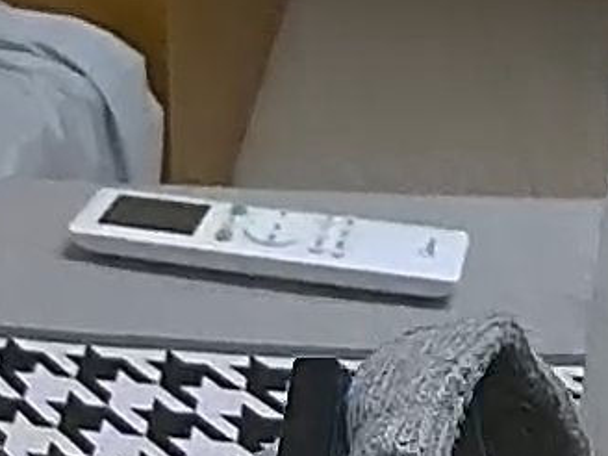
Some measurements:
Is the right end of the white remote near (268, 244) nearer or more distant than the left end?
nearer
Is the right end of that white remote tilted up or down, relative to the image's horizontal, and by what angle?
7° down
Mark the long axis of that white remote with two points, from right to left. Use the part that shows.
(464, 268) and (72, 217)
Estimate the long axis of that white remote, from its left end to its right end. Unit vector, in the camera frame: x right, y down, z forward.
x=0.98, y=0.12, z=-0.18
